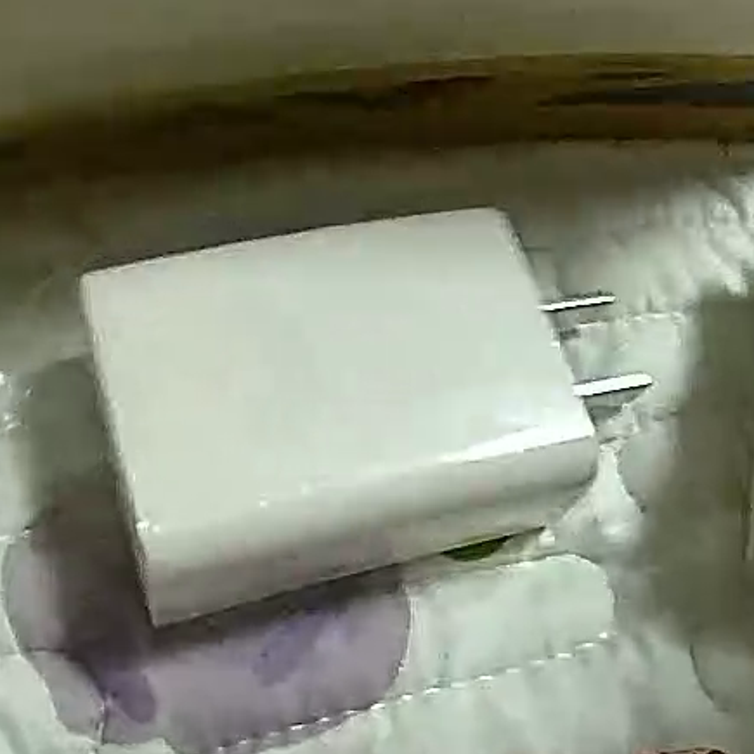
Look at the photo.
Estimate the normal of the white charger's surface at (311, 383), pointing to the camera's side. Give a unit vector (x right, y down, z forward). x=0.18, y=-0.51, z=-0.84
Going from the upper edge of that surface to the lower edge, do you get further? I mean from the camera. no
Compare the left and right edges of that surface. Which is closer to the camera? left
